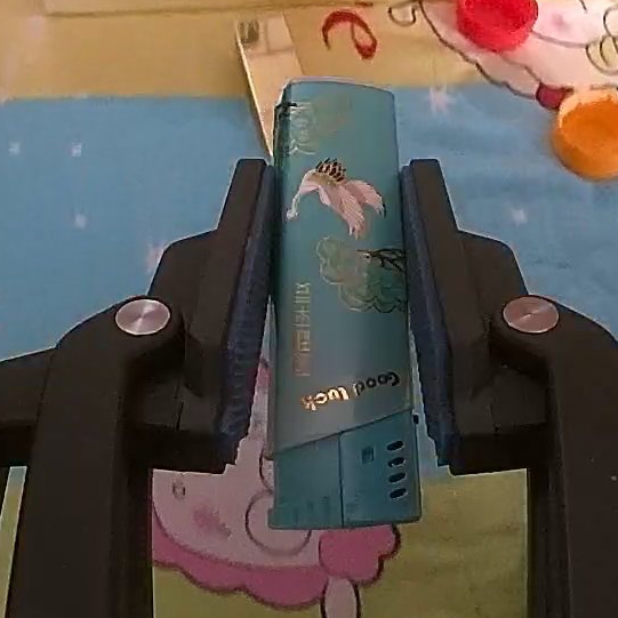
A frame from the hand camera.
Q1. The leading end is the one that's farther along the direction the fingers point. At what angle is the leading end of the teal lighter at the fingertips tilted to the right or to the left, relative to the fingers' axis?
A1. to the left by 2 deg

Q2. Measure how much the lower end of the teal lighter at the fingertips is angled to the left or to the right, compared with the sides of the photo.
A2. to the right by 2 deg

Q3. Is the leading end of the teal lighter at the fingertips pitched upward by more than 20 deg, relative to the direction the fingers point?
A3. yep

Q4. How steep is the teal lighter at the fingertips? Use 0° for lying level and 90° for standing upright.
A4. 10 deg

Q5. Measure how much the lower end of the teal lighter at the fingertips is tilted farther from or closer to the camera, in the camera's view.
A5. closer to the camera by 14 deg

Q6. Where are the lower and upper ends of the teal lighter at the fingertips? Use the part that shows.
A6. (347, 529) and (333, 79)

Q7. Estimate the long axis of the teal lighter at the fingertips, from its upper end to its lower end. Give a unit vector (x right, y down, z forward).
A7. [0.01, 0.98, -0.22]

